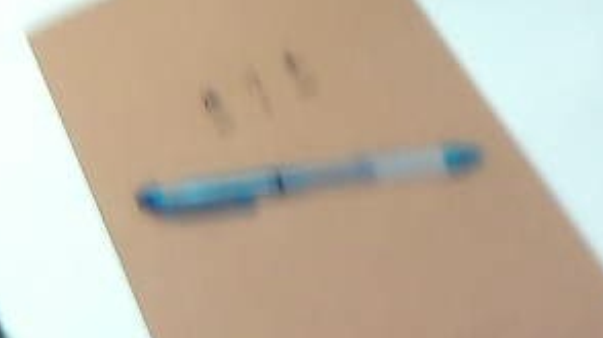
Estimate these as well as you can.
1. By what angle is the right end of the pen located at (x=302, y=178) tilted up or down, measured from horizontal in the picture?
up by 9 degrees
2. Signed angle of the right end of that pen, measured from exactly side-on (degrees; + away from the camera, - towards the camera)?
4
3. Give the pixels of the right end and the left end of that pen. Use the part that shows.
(x=481, y=151) and (x=138, y=203)
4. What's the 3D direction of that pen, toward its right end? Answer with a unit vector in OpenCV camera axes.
[0.98, -0.18, 0.06]
